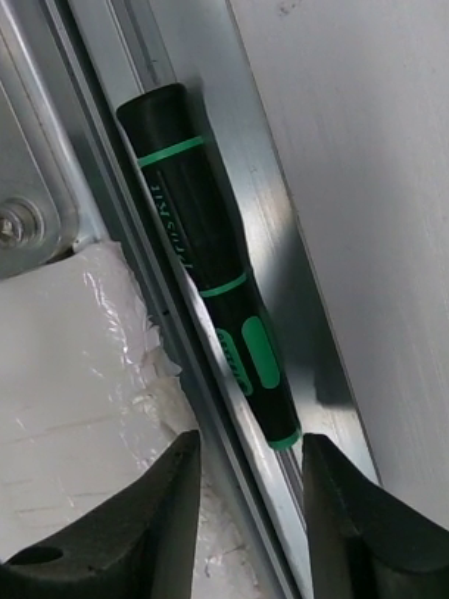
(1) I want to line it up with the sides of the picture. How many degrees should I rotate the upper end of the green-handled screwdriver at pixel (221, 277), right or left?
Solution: Turn it 22° right
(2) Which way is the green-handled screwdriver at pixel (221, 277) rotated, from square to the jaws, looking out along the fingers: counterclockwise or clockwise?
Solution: Counterclockwise
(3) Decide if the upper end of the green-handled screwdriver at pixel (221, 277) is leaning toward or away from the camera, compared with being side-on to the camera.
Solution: Toward
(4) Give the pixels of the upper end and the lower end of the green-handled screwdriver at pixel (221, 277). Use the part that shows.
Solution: (147, 92) and (289, 447)
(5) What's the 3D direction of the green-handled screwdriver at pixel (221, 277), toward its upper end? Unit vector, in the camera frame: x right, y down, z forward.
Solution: [-0.36, -0.90, -0.22]
